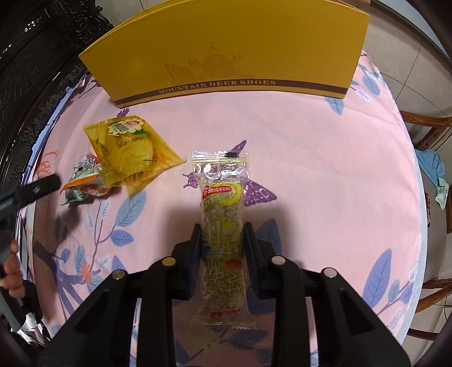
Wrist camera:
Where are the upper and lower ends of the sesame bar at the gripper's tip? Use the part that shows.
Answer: (221,150) and (223,329)
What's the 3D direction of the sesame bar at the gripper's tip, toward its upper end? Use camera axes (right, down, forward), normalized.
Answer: [-0.02, -0.92, 0.38]
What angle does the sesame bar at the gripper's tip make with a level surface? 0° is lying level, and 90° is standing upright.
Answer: 1 degree
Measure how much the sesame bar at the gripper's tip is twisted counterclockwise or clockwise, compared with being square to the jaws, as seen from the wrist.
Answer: 1 degree counterclockwise
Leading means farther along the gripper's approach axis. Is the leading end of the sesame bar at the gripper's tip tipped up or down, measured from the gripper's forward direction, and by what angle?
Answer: 53 degrees up
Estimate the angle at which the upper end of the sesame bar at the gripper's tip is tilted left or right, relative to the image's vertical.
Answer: 1 degree left
